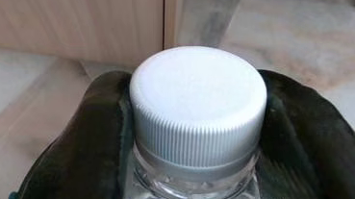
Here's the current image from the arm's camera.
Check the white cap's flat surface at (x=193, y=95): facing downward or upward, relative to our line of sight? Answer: Upward.
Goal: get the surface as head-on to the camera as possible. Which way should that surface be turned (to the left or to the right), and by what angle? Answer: Turn it 7° to the left.
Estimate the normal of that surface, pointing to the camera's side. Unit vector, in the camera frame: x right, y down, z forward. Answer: [0.05, -0.76, -0.64]
